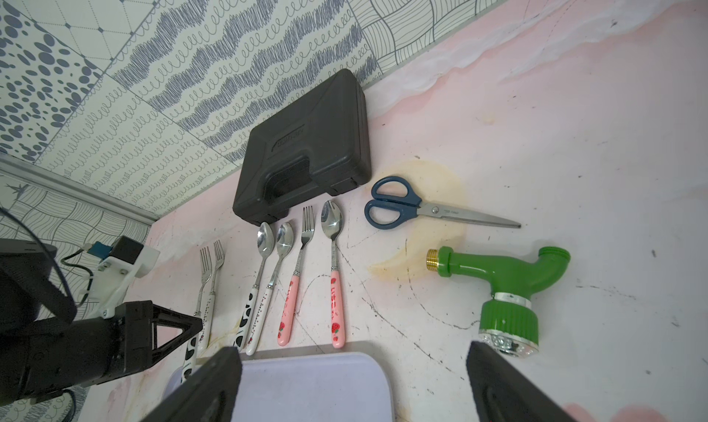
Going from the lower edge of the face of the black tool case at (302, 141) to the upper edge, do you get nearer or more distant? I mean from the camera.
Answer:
more distant
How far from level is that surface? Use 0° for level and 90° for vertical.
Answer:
1°
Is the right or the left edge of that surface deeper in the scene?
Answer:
the left edge
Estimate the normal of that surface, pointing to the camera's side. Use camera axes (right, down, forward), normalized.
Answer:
(-0.50, -0.45, -0.74)
